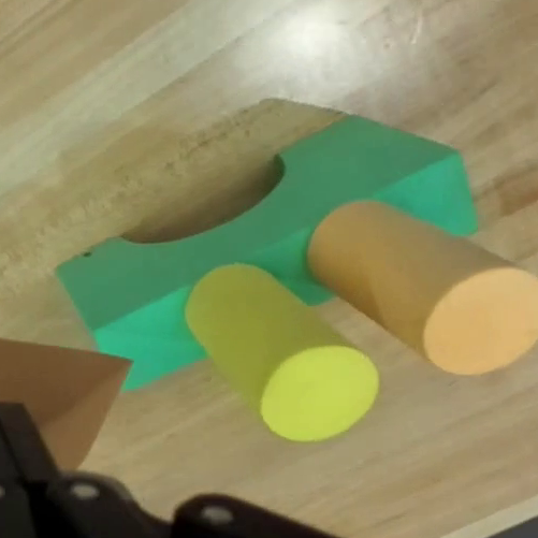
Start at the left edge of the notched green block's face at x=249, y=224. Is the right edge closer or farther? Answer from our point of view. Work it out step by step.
Normal (right, down, forward): (-0.29, -0.81, -0.51)
Result: closer

